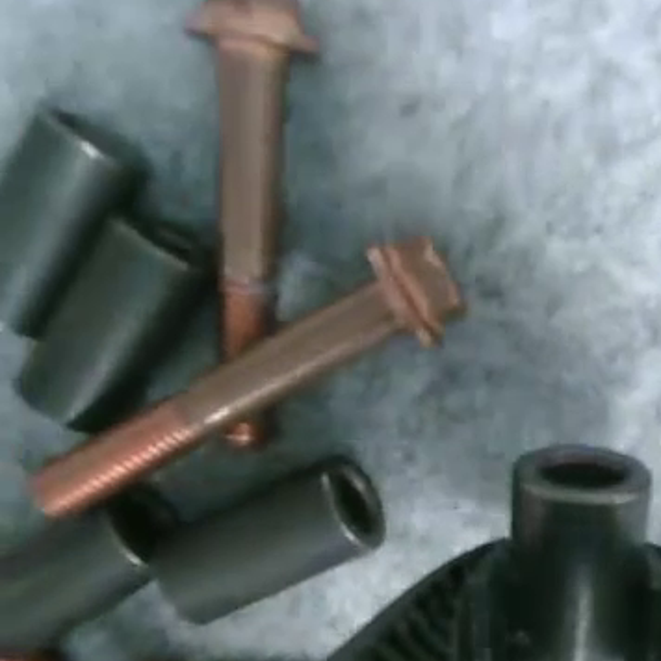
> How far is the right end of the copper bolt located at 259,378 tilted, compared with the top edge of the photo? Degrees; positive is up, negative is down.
30
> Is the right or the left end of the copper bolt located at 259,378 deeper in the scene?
left
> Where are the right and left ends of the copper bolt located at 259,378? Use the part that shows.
447,270 and 38,505
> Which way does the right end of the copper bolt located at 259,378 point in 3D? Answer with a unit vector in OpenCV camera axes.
[0.82, -0.51, -0.26]
